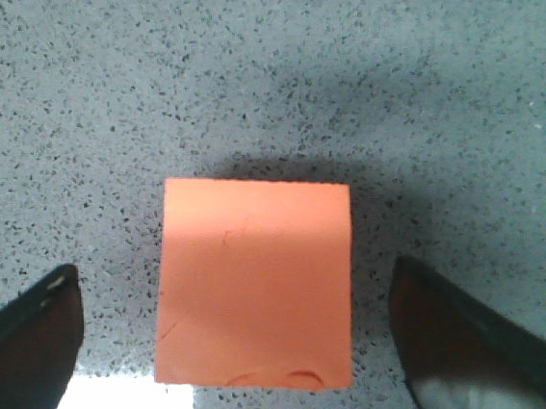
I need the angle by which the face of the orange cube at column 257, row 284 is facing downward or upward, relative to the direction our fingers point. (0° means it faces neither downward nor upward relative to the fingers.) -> 32° up
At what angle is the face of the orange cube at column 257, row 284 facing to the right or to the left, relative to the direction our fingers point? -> 4° right
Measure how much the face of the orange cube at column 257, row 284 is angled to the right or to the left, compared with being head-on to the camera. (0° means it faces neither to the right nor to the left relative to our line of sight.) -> 5° right
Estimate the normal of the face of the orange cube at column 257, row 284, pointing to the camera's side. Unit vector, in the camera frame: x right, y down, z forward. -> [0.12, -0.11, -0.99]
